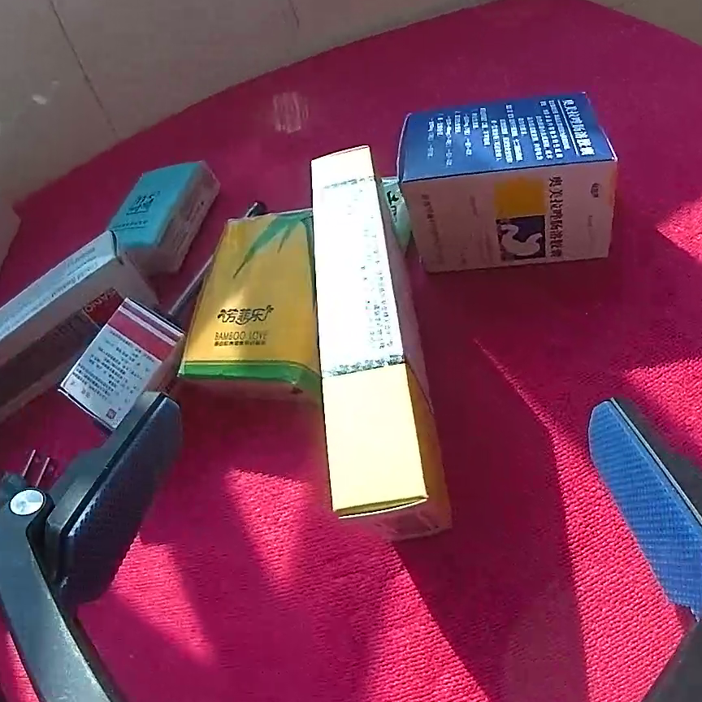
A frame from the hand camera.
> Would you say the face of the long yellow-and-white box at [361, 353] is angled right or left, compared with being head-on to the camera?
Left
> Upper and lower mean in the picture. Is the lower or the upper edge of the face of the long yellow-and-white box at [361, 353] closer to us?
The lower edge
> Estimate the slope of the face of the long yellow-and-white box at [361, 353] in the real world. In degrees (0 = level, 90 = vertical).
7°
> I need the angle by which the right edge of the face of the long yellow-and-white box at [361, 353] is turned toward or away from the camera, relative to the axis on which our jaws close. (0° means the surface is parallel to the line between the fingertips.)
16° toward the camera
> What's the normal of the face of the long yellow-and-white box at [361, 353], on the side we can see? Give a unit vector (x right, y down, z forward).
(-0.32, -0.43, -0.84)
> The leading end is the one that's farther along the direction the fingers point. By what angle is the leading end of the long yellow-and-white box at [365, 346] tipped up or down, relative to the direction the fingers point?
37° up
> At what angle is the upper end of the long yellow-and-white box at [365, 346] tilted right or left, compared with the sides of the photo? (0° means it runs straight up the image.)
8° left
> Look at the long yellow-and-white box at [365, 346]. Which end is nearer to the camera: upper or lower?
The lower end
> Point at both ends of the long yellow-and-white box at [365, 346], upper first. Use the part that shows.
[341, 149] and [393, 541]
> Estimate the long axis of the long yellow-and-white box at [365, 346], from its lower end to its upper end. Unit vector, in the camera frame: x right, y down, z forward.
(-0.10, -0.88, 0.47)
